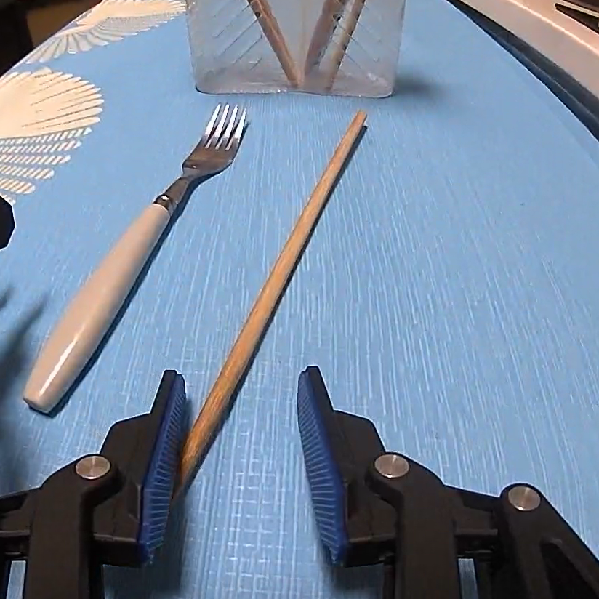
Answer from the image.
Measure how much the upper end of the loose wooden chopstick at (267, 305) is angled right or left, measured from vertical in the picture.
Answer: 26° right
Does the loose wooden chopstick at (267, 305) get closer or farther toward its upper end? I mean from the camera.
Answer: farther
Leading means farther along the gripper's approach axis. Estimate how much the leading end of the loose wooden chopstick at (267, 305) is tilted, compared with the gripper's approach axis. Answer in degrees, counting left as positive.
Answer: -27
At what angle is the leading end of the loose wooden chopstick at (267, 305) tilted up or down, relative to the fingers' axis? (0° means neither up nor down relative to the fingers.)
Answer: 33° up
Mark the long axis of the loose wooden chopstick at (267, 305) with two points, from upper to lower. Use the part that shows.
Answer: (360, 110) and (169, 496)
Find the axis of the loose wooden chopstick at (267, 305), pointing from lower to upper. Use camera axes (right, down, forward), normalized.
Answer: (0.31, -0.71, 0.63)
